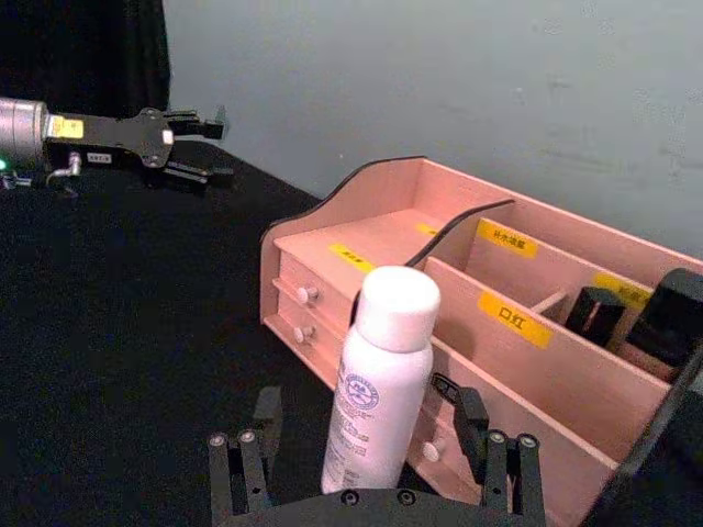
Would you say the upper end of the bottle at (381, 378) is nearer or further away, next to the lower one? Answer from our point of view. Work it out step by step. Ends: upper (406, 267); lower (353, 502)
Axis, lower to upper (right, down, forward): (0.15, -0.90, -0.42)
Result: nearer
